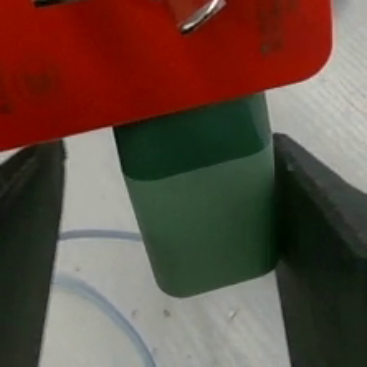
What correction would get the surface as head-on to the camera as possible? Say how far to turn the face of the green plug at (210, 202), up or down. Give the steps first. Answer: Normal (right, down, forward): x=0.20, y=0.63, z=-0.75
Result: turn it up by 42 degrees
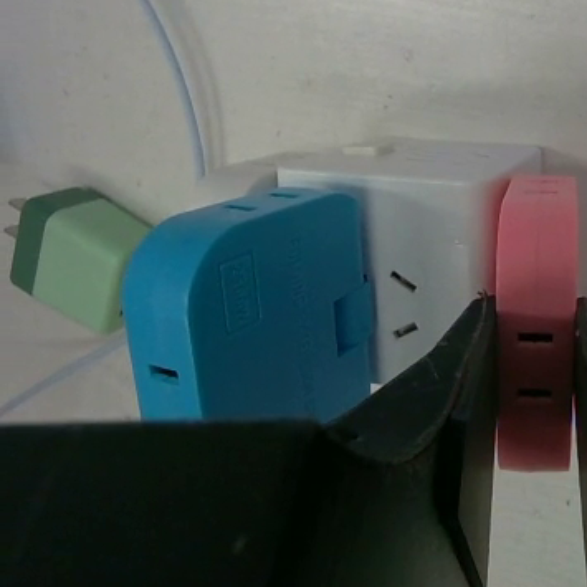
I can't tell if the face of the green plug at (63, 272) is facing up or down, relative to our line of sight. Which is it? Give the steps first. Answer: Normal (right, down, forward): x=-0.53, y=0.34, z=-0.78
Result: down
